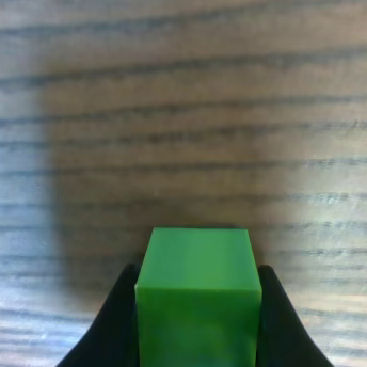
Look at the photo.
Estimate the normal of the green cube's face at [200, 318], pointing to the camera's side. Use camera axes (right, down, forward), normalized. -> [-0.05, 0.28, -0.96]
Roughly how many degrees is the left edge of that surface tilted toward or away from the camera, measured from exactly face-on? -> 1 degree away.
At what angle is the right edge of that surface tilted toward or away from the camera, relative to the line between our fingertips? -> 0 degrees.
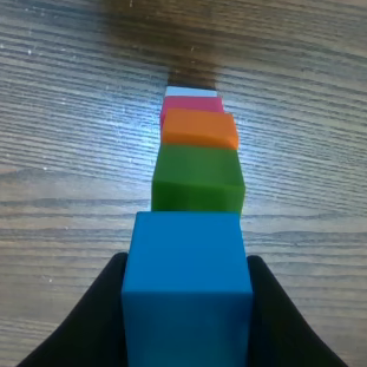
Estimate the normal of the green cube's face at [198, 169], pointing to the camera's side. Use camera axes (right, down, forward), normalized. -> [0.06, -0.83, -0.56]
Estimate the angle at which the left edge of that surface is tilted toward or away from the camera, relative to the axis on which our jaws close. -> 3 degrees toward.
